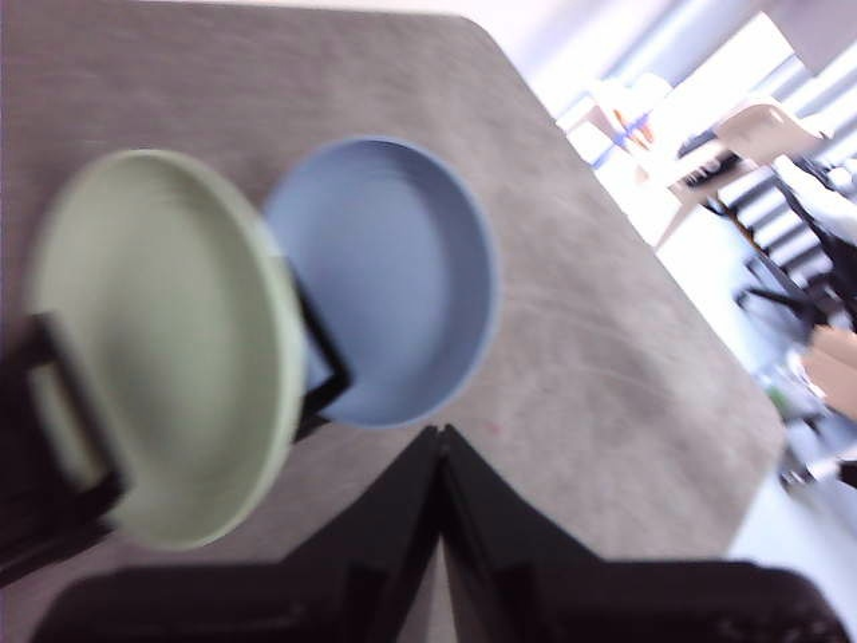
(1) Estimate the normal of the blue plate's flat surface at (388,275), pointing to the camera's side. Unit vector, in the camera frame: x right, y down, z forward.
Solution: [-0.43, 0.13, -0.89]
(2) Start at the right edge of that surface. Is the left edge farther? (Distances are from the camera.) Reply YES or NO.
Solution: YES
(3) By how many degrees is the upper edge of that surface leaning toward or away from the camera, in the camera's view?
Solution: Toward the camera by 4 degrees
